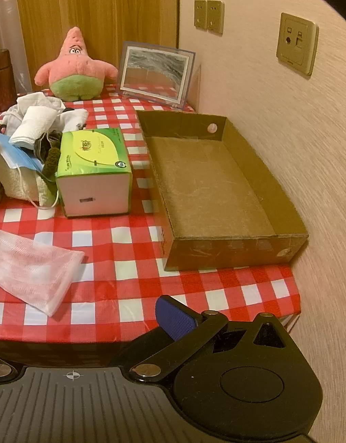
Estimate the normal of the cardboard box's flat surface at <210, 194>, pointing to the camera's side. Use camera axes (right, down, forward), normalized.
(0.19, -0.67, -0.72)
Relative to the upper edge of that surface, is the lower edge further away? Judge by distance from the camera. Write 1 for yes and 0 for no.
0
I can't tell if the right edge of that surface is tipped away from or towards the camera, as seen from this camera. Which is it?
Away from the camera.
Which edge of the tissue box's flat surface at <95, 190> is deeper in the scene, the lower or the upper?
The lower edge.
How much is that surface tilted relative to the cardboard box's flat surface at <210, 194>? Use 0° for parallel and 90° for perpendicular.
88 degrees.
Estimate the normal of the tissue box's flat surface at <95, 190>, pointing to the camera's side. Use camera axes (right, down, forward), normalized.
(0.23, 0.73, -0.65)
